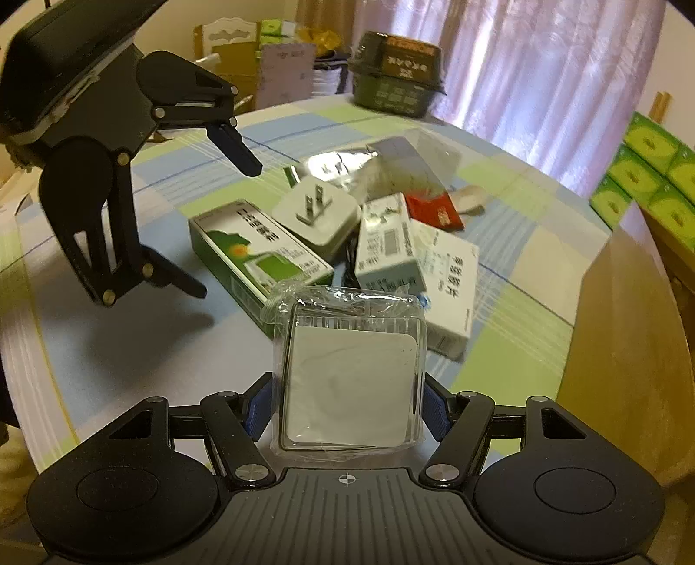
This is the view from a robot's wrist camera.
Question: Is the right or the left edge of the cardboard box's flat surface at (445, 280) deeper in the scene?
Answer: The right edge.

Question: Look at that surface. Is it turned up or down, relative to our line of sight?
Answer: Up.

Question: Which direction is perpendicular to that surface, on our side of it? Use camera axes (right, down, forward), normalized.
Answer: (0.15, -0.70, -0.70)

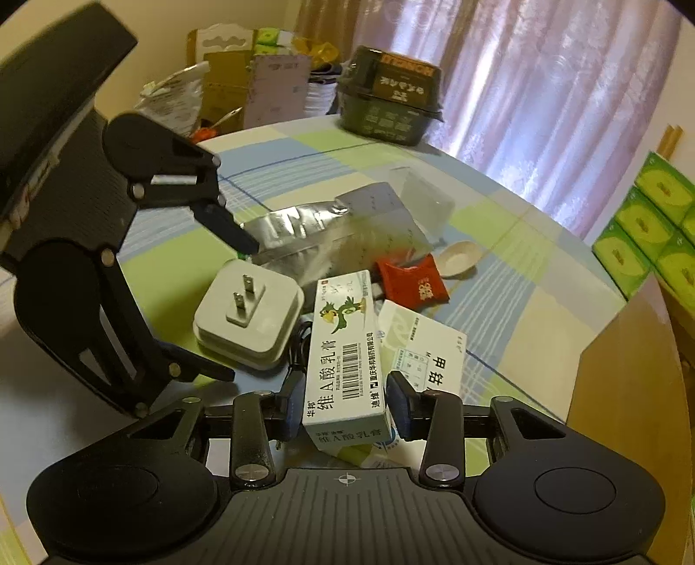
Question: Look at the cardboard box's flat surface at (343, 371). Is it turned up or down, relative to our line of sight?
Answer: Up.

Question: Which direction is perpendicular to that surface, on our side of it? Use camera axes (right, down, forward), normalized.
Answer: (-0.18, -0.77, -0.61)

